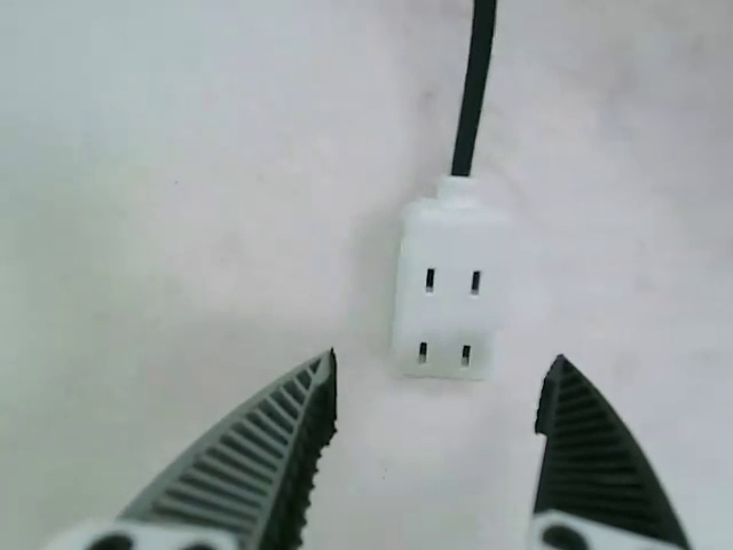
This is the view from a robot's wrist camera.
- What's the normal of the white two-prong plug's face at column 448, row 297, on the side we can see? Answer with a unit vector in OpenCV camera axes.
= [-0.10, 0.26, -0.96]
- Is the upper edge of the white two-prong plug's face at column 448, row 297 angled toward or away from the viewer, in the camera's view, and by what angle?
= 17 degrees toward.
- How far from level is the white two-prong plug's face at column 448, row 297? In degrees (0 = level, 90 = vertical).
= 2 degrees.
